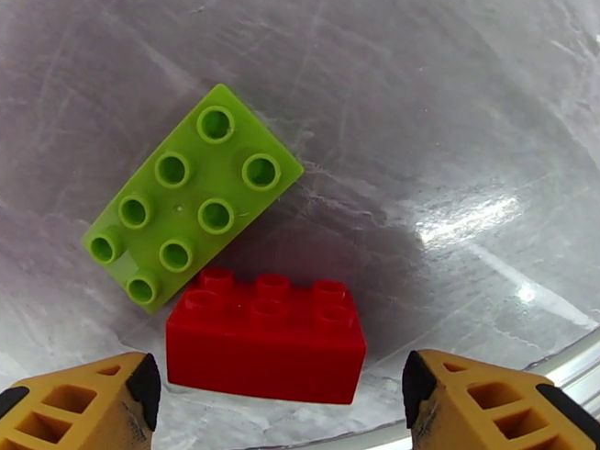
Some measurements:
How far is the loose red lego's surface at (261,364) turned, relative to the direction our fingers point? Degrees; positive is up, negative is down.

19

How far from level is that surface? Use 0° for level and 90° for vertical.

2°.

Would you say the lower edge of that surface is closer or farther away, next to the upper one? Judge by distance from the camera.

Farther away.

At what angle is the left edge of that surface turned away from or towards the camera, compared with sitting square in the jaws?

2° away.

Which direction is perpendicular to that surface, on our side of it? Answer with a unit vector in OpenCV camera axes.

(0.02, 0.25, -0.97)

